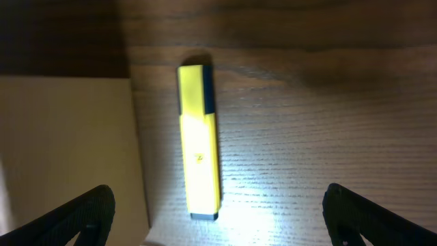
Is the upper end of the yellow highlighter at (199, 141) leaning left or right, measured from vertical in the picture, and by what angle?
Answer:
left by 5 degrees
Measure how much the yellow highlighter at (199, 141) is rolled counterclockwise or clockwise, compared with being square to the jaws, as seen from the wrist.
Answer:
counterclockwise by 4 degrees
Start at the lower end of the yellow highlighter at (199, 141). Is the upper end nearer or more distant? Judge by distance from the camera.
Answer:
nearer
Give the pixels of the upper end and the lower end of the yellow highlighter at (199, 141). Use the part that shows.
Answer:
(193, 65) and (205, 221)
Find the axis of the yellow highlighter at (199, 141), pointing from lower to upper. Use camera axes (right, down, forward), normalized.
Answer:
[-0.06, -0.98, -0.20]
